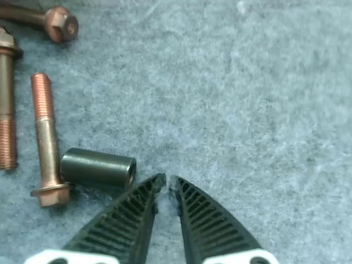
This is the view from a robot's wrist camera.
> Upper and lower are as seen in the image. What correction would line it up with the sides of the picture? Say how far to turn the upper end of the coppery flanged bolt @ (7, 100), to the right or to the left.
0°
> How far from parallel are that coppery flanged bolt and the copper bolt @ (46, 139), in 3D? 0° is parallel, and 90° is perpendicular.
15°
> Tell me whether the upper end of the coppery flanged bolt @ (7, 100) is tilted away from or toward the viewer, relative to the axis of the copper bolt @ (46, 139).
toward the viewer
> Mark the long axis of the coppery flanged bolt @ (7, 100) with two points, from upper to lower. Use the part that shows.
(8, 28) and (7, 169)
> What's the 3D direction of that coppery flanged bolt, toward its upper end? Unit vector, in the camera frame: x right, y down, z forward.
(-0.04, -1.00, 0.07)
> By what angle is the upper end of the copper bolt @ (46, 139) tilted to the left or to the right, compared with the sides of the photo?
to the left by 7°
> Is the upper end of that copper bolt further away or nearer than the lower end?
further away
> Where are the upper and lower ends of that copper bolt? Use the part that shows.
(39, 73) and (54, 205)
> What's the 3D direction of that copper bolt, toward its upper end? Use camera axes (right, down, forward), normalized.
(-0.23, -0.94, 0.24)
